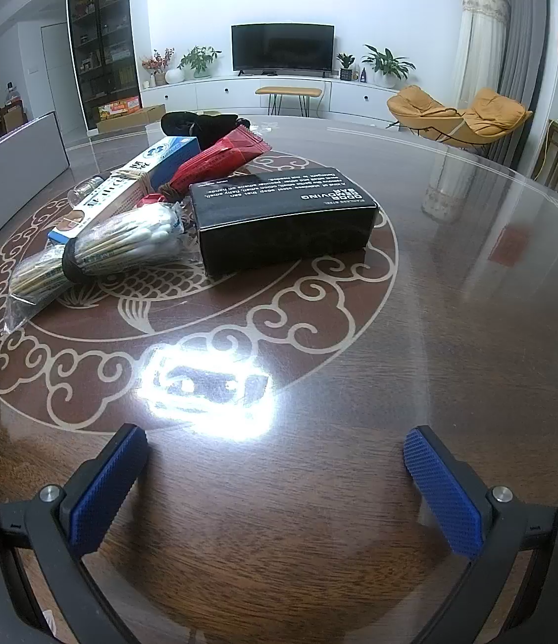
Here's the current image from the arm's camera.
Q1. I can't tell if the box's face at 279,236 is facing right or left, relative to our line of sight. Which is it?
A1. right

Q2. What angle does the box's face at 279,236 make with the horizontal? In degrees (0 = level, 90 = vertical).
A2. 89°

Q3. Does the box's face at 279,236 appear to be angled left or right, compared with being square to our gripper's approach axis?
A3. right

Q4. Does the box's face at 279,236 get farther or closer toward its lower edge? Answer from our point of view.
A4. farther

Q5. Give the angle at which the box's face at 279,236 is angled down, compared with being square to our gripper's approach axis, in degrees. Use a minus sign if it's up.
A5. 37

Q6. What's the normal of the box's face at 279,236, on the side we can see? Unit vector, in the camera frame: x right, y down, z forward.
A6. x=0.31, y=0.72, z=-0.62

